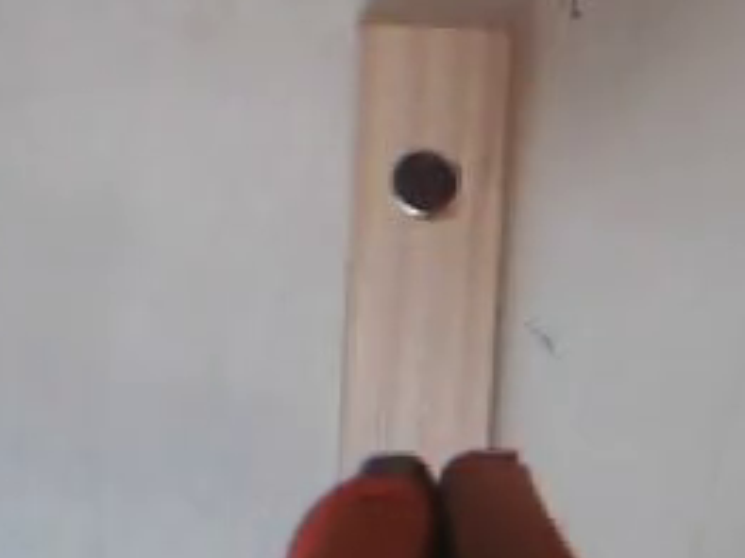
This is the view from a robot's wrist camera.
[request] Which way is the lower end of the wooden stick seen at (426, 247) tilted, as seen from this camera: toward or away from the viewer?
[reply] away
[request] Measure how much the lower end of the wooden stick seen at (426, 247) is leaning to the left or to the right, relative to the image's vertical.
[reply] left by 3°
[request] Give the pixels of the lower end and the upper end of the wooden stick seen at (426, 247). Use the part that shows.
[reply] (415, 475) and (438, 24)
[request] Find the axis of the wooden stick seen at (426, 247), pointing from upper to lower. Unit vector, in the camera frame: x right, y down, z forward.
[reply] (-0.04, 0.97, 0.22)
